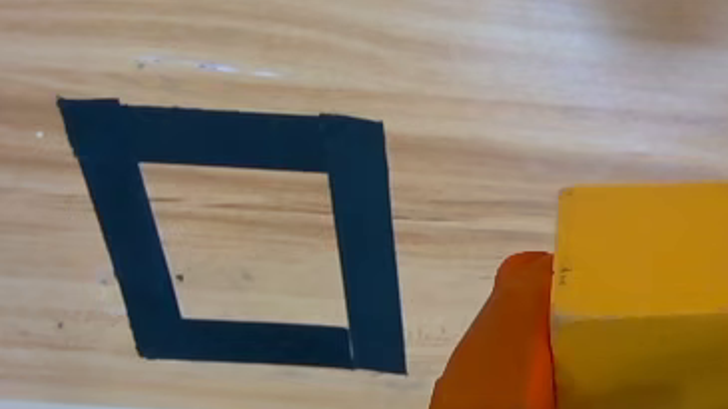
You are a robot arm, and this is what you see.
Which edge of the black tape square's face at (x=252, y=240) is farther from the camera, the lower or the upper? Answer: Lower
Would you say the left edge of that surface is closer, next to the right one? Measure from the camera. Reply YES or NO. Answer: NO
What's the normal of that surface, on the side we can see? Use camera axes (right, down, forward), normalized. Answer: x=-0.31, y=0.47, z=-0.83
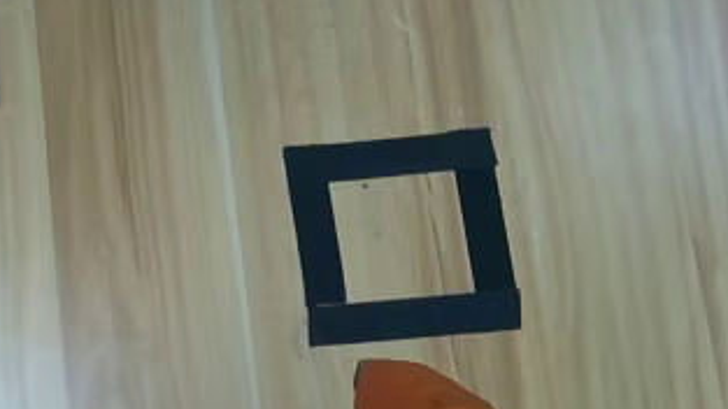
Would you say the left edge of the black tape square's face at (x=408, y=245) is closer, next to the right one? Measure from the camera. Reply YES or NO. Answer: YES
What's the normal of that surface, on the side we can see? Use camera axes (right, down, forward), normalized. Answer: x=0.24, y=-0.29, z=-0.93
